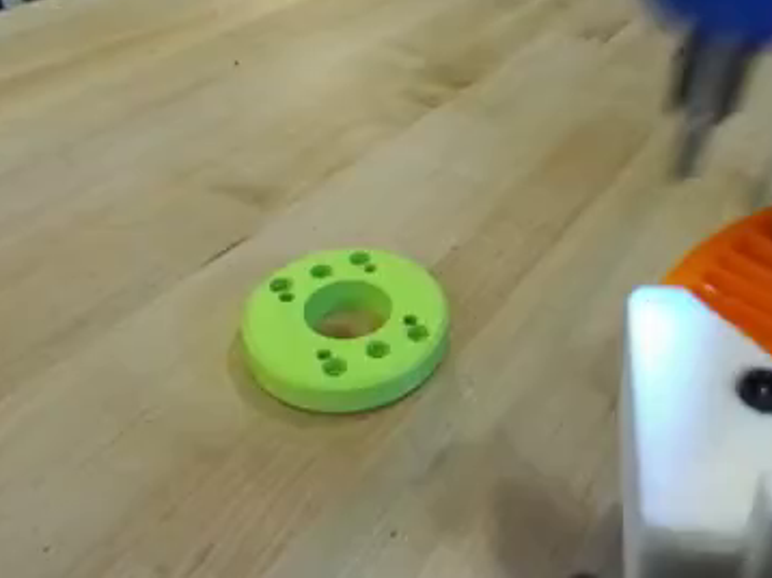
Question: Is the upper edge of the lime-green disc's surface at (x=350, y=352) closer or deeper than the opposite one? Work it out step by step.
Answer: Normal (right, down, forward): (-0.01, -0.72, -0.69)
Result: Deeper

